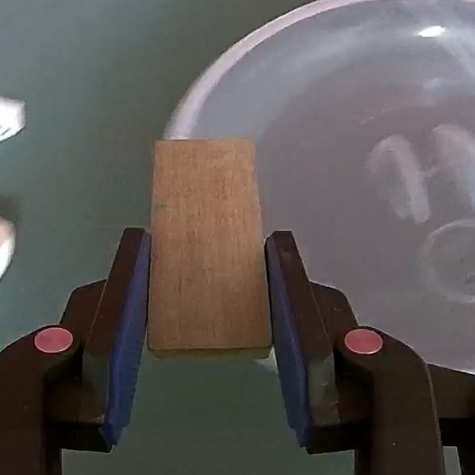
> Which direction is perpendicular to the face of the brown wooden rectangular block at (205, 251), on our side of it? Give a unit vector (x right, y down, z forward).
x=-0.03, y=-0.48, z=-0.87
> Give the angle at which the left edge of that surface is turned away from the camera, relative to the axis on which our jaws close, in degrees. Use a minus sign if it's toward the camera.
5
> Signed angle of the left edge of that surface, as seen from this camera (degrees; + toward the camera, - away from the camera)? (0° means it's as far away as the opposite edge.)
-5
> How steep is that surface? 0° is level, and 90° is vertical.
11°
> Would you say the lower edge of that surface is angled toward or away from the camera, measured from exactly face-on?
toward the camera
